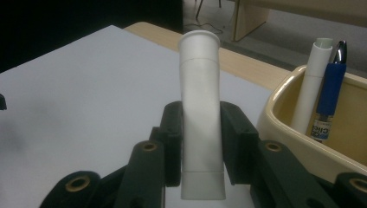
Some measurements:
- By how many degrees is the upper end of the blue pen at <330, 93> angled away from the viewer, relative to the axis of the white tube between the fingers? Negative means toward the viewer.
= -24
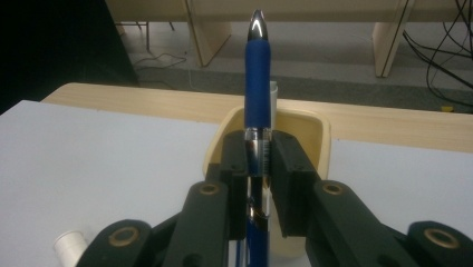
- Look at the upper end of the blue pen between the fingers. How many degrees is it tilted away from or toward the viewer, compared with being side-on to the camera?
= 6° away
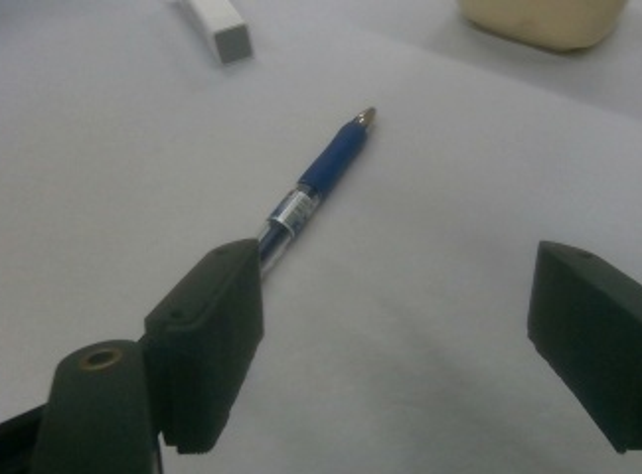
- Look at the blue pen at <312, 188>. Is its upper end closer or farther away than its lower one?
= farther away
